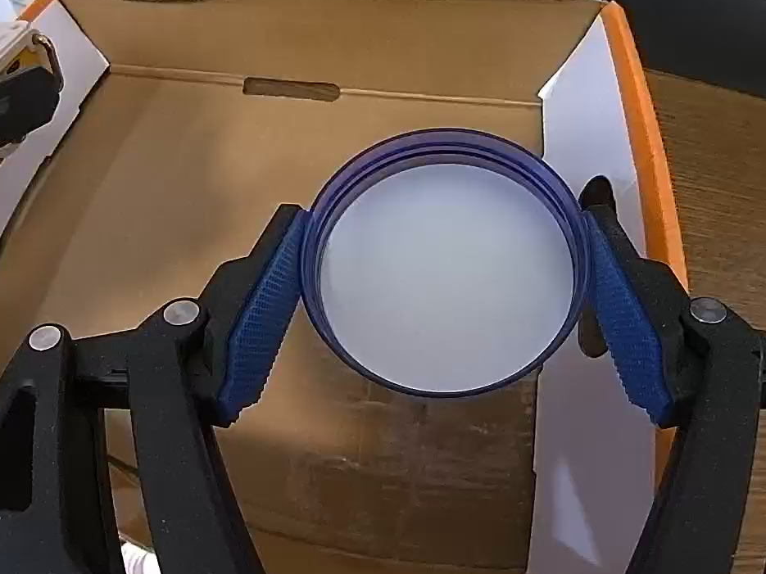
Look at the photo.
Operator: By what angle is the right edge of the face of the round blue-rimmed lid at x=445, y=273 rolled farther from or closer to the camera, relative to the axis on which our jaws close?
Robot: Closer to the camera by 2°
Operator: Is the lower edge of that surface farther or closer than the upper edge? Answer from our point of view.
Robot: Closer
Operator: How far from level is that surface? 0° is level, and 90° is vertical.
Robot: 12°
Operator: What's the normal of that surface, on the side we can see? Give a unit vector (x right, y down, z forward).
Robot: x=-0.14, y=-0.20, z=-0.97
